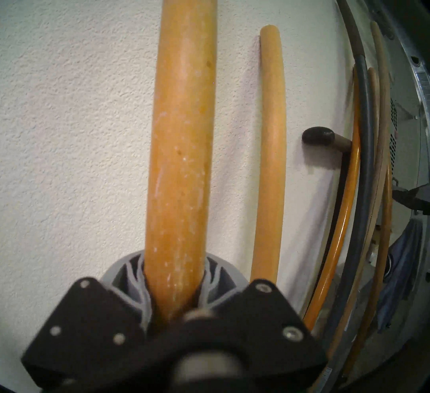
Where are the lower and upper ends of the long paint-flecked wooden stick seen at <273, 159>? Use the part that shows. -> <263, 283> and <267, 25>
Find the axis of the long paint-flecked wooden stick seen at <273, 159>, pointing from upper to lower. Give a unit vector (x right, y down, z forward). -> (-0.09, 0.99, -0.10)
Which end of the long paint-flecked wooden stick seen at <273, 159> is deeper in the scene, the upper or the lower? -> The upper end
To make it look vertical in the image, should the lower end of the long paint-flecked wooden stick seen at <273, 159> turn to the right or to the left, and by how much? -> Turn it 1° to the right
